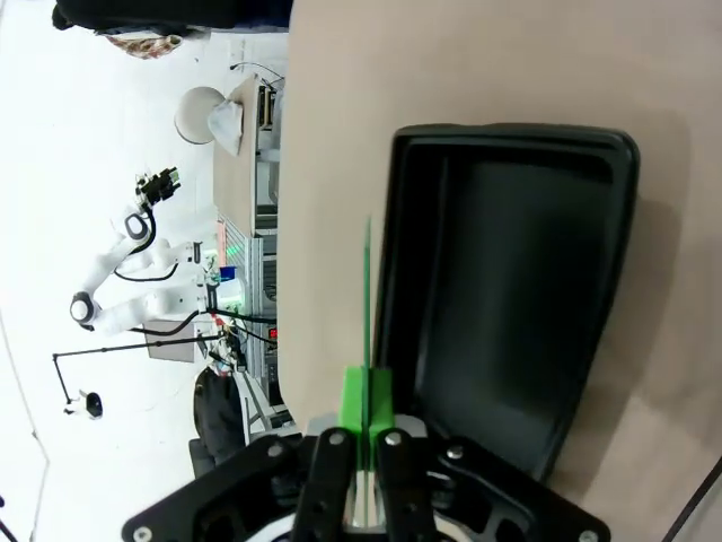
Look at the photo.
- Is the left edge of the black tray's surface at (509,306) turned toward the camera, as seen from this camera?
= no
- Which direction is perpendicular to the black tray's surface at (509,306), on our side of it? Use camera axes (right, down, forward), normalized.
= x=-0.89, y=0.05, z=-0.45
